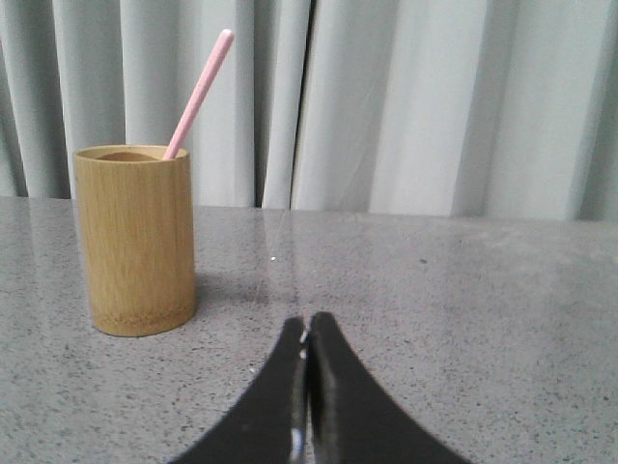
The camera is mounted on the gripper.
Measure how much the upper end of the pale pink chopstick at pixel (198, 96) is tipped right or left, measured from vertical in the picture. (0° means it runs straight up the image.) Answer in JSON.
{"direction": "right", "degrees": 26}

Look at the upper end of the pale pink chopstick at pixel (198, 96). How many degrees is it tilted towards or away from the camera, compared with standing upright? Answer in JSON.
{"direction": "towards", "degrees": 18}

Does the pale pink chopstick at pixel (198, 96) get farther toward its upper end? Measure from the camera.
No.

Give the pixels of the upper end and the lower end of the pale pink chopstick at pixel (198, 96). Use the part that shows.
(230, 30) and (166, 160)

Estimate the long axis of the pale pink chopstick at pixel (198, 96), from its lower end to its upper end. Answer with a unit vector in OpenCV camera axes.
(0.52, -0.74, -0.42)

